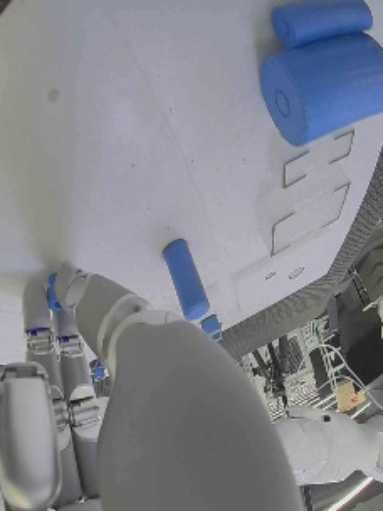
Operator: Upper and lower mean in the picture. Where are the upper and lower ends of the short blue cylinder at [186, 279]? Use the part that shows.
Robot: [171, 242] and [200, 317]
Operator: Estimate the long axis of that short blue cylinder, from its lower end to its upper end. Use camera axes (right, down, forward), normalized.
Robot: [-0.39, -0.73, 0.56]
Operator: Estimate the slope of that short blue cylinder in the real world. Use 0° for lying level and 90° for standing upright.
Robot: 87 degrees
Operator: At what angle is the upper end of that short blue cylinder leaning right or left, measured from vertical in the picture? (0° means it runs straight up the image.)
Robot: 21 degrees left
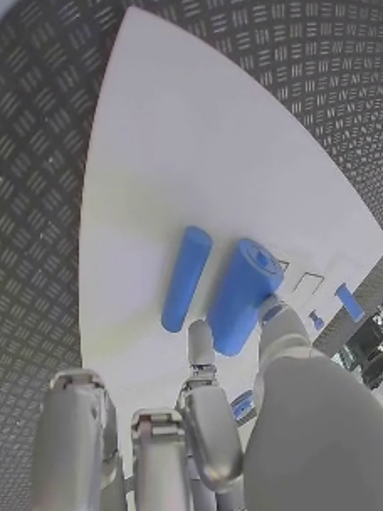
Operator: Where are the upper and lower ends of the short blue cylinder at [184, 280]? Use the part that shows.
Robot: [201, 229] and [169, 331]
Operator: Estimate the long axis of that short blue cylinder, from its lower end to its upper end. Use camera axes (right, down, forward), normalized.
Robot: [0.33, -0.81, -0.48]
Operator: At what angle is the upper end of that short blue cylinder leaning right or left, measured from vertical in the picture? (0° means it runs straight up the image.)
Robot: 18 degrees right
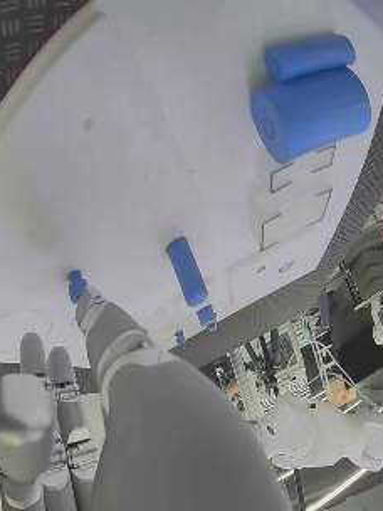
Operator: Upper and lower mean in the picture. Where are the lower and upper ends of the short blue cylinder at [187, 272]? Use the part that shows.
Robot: [200, 304] and [174, 240]
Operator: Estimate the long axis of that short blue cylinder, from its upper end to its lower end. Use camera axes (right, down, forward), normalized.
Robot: [0.40, 0.76, -0.50]
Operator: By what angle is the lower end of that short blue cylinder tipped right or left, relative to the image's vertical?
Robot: 22 degrees right
